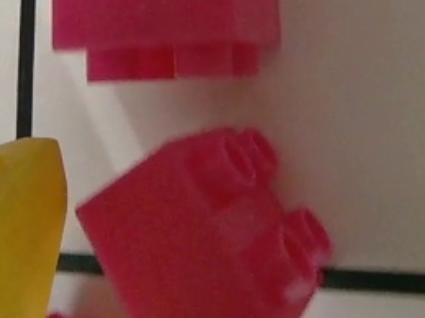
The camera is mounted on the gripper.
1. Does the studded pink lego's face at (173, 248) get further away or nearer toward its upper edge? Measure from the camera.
Nearer.
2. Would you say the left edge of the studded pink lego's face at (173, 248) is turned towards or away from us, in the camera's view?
Away from us.
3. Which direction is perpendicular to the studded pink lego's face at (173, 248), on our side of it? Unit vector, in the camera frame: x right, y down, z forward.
(-0.31, 0.10, -0.95)
